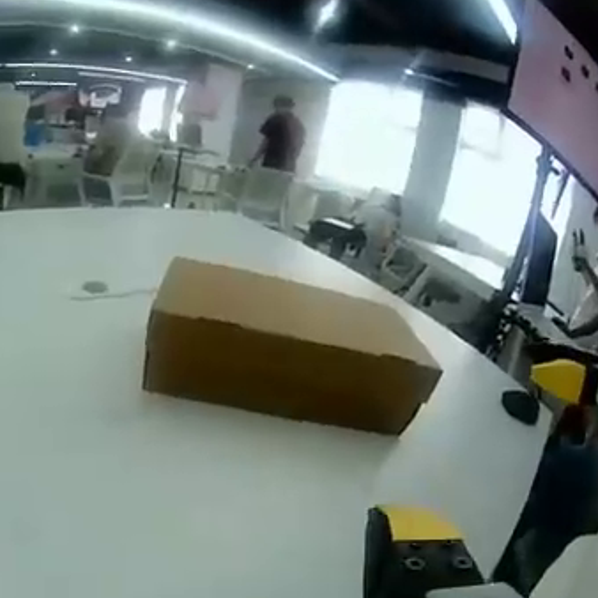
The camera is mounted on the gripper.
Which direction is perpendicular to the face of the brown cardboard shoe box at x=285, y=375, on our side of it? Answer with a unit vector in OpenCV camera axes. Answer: x=0.15, y=0.43, z=-0.89
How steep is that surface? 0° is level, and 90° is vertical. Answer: 88°
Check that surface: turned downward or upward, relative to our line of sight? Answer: Downward
